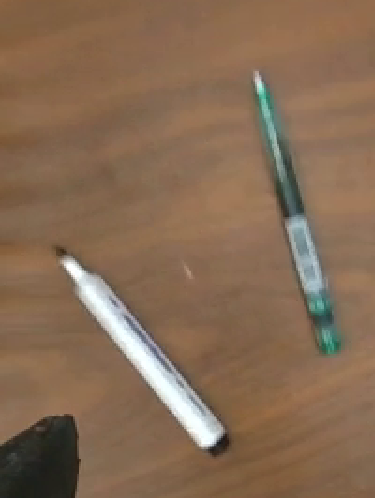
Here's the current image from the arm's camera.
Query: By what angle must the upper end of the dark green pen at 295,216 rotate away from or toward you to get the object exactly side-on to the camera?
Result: turn it 5 deg toward me
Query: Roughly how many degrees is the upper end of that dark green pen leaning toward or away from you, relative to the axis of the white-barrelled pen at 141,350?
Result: 5 deg away
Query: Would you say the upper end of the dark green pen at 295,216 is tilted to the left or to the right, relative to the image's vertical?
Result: left
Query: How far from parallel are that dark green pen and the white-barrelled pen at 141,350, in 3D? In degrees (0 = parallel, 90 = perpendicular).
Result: 23 deg
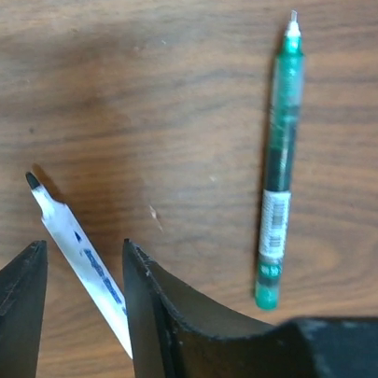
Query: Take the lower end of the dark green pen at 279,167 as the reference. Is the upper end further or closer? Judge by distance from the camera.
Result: closer
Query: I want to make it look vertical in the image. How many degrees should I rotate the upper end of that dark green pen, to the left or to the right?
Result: turn it 6 deg left
